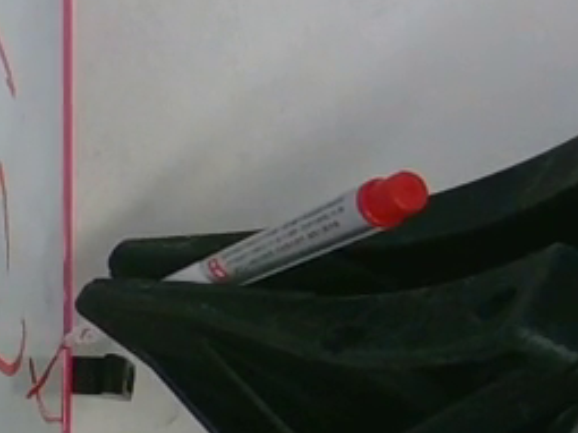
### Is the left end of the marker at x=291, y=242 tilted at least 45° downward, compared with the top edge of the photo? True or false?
false

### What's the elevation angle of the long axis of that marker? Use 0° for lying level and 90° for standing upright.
76°

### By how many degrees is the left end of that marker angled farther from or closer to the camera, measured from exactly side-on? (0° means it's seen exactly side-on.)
farther by 46°

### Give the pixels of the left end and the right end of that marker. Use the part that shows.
x=171, y=289 and x=427, y=189

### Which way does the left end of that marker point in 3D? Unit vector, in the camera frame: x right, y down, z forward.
[-0.65, 0.29, 0.71]

